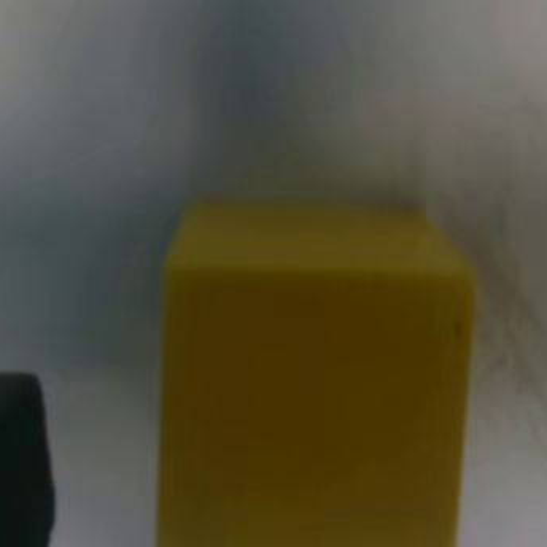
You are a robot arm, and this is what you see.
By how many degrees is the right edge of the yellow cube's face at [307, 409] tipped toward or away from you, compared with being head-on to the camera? Away by 2 degrees.
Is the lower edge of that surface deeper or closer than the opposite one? Deeper.
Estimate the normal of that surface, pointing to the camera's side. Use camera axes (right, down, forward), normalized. (0.00, 0.24, -0.97)
